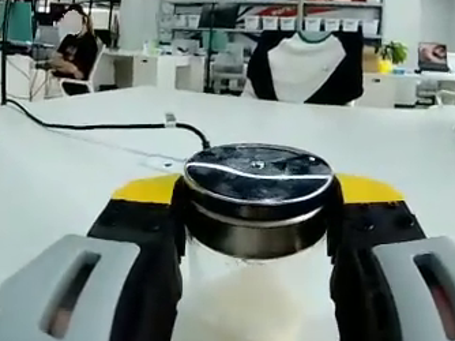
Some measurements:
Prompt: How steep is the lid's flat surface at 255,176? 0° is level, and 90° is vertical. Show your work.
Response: Normal (right, down, forward): (0.02, -0.87, -0.50)
Up: (0.04, -0.91, -0.41)
Result: 6 degrees

